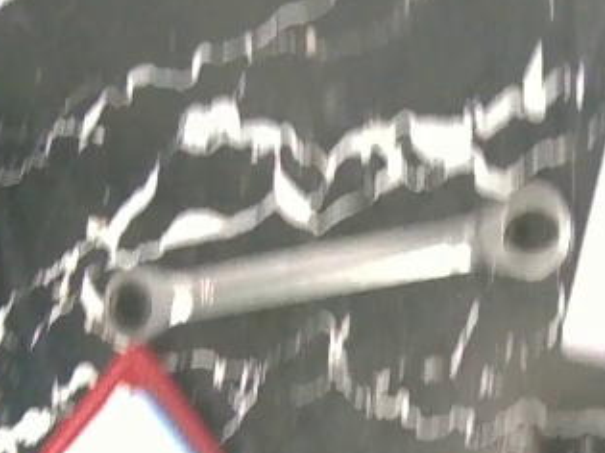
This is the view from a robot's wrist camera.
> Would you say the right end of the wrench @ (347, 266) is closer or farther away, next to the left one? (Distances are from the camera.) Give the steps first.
Ends: right (573, 223); left (106, 312)
Axis, left to right (right, down, forward): x=0.83, y=-0.20, z=-0.52
Result: closer
